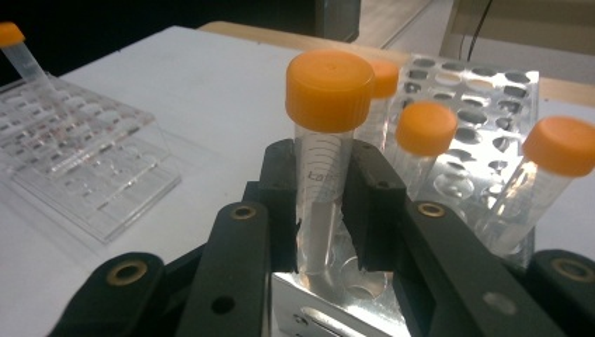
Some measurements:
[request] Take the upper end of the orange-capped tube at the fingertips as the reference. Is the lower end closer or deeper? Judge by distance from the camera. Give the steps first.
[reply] Ends: lower x=310, y=274; upper x=334, y=50
Axis, upper to lower (right, down, forward): x=-0.01, y=0.65, z=0.76
Result: deeper
